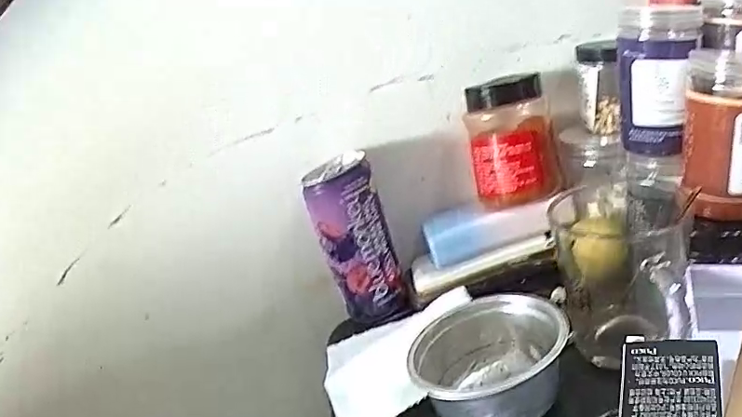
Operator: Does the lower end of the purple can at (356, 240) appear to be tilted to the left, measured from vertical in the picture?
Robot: no
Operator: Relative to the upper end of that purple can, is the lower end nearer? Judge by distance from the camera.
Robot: no
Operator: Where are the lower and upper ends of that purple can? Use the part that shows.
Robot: (388, 320) and (326, 160)
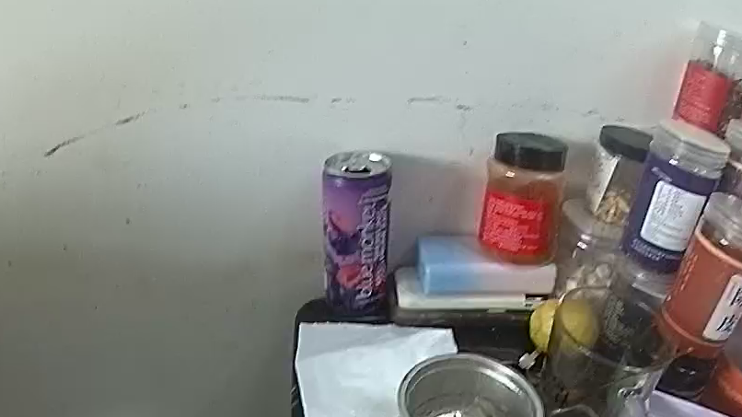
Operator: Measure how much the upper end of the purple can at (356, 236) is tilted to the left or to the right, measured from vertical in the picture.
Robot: to the left by 1°
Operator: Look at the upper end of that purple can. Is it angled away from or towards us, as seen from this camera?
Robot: towards us
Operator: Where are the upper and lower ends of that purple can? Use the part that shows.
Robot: (355, 151) and (357, 322)
